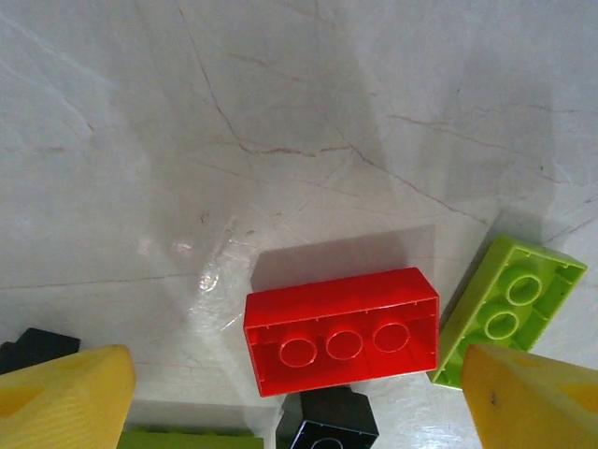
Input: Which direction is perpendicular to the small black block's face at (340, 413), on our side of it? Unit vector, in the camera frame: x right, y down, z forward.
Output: x=0.33, y=-0.88, z=-0.34
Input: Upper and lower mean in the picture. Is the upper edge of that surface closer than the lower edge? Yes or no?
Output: no
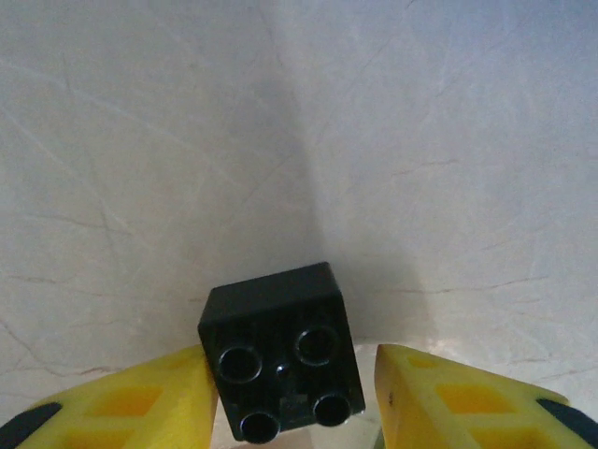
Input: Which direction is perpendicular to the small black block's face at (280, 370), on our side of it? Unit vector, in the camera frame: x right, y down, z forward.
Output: x=0.07, y=0.18, z=-0.98
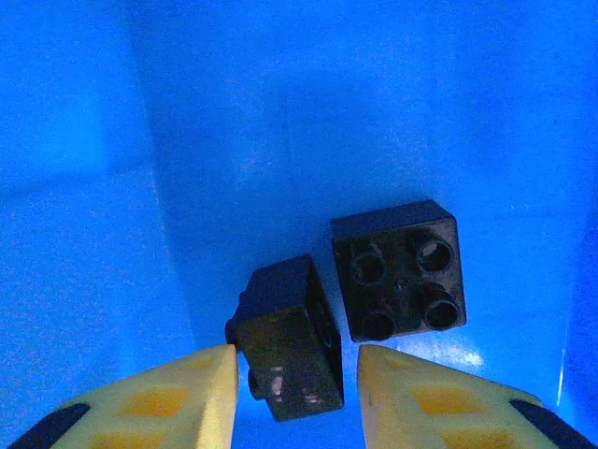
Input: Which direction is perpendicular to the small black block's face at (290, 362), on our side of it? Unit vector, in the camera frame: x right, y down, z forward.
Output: x=-0.05, y=0.34, z=-0.94
